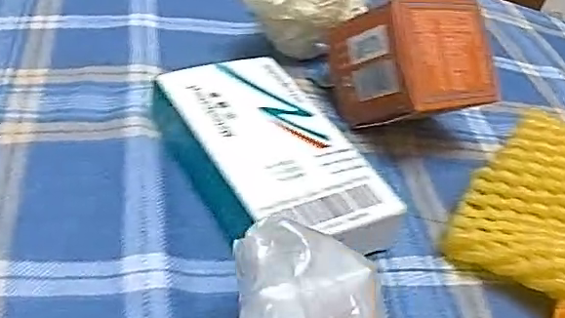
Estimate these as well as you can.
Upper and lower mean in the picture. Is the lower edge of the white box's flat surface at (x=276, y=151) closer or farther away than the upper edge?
closer
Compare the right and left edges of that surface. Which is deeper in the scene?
the right edge
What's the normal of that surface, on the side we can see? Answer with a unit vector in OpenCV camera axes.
x=0.20, y=-0.74, z=-0.64
